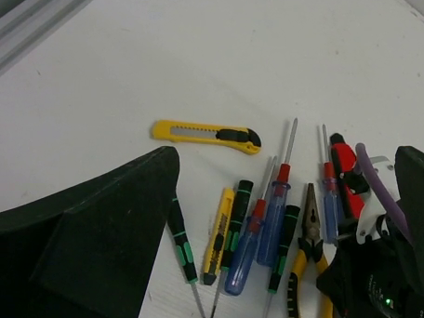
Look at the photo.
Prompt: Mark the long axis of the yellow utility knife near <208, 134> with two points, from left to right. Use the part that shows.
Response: <152, 128> and <261, 141>

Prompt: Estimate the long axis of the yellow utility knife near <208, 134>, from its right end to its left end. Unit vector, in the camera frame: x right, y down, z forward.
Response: x=-0.97, y=-0.11, z=-0.20

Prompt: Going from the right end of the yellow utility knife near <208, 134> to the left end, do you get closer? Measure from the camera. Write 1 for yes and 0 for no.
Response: 1

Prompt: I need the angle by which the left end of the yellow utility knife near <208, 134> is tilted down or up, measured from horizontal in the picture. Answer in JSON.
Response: {"direction": "up", "degrees": 7}

